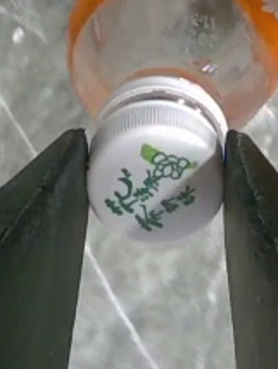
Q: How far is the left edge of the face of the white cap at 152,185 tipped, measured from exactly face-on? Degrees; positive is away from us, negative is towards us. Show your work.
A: Normal (right, down, forward): [-0.01, 0.55, -0.83]
Result: -1
